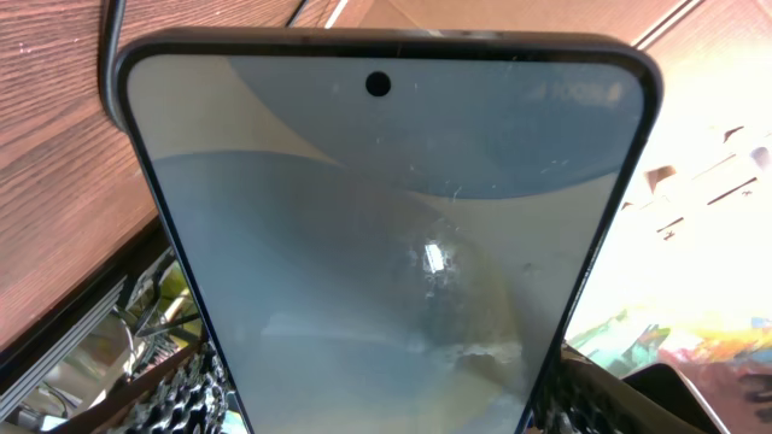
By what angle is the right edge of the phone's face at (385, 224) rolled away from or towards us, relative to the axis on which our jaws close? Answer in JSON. {"direction": "towards", "degrees": 2}
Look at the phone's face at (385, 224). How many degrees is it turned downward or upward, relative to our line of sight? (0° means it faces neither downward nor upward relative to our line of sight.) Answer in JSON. {"direction": "down", "degrees": 32}
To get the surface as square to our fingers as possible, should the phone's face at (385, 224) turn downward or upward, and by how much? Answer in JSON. {"turn": "up", "degrees": 5}
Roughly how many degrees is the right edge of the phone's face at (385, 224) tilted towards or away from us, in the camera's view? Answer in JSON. {"direction": "towards", "degrees": 3}
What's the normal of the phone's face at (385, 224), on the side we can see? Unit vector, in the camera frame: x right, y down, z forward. (-0.04, 0.51, -0.86)
